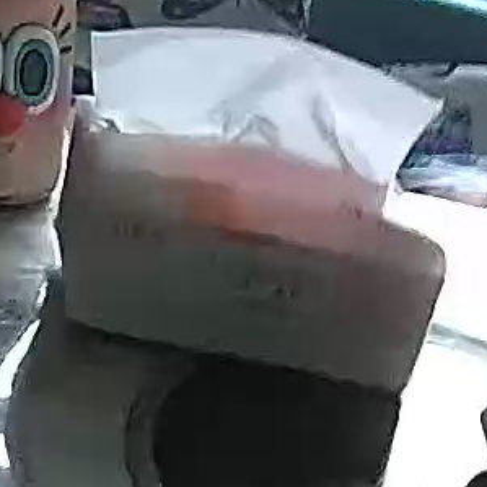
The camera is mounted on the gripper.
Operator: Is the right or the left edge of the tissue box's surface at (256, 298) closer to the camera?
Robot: Left.
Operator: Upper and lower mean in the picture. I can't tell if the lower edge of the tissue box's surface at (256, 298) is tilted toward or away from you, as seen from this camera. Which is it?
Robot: Away.
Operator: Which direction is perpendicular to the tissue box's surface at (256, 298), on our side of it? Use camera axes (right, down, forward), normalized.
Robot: [0.14, 0.45, -0.88]
